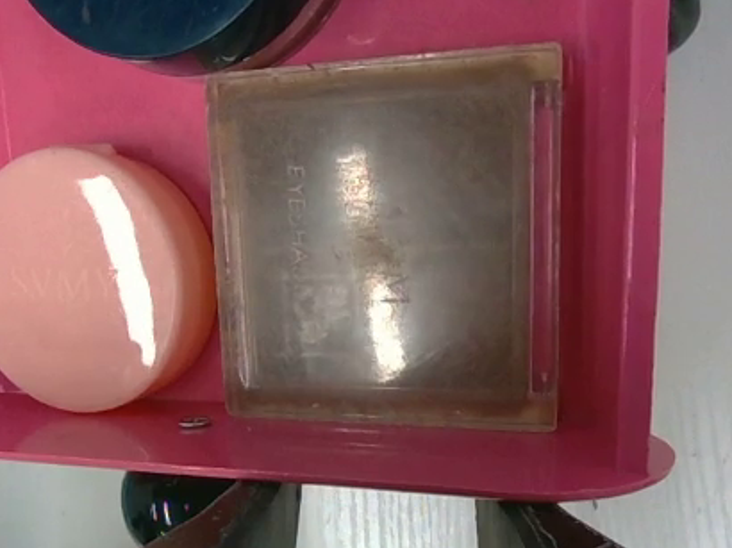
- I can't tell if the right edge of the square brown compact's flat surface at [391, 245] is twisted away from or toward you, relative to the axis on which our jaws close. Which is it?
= Toward me.
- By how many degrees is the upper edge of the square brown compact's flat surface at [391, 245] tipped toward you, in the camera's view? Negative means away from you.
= 4
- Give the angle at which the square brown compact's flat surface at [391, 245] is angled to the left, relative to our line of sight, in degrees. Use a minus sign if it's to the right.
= 16
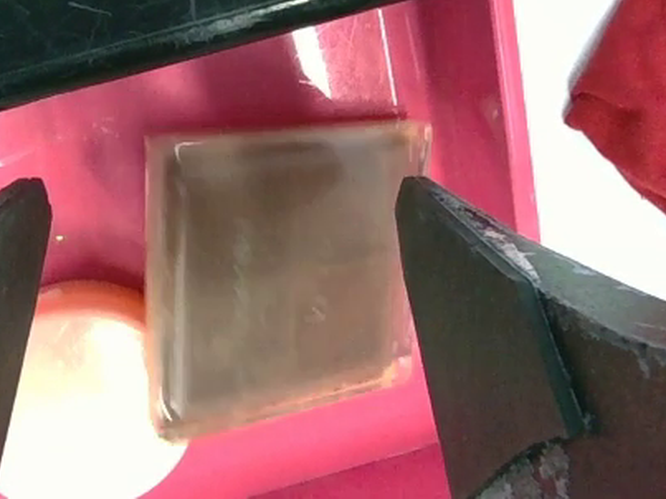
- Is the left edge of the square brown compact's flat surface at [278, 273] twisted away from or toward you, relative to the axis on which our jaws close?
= Toward me.
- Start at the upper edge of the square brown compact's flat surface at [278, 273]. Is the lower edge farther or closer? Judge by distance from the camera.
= Farther.
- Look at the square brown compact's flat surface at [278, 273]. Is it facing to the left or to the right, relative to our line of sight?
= To the right.
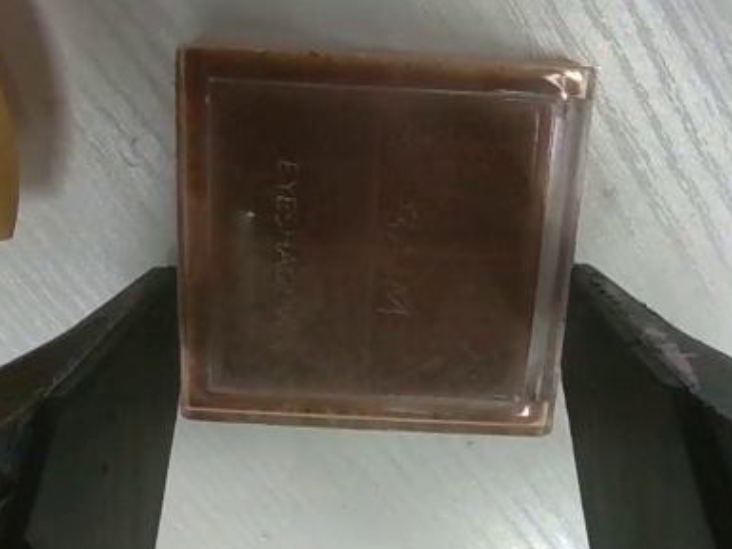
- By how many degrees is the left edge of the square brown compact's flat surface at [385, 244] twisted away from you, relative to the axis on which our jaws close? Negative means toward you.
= 0
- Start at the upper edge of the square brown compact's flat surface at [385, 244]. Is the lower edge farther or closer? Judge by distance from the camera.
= Farther.
